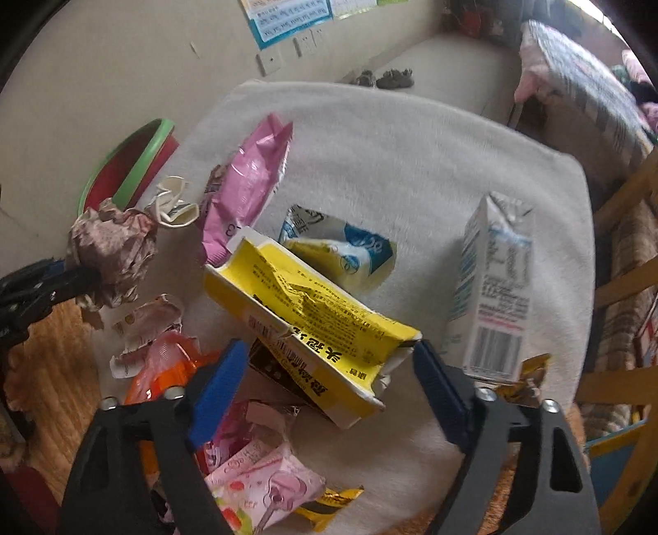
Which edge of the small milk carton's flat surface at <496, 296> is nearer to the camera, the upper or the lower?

lower

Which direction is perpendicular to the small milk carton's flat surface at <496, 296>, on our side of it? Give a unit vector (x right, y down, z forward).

(-0.21, -0.30, -0.93)

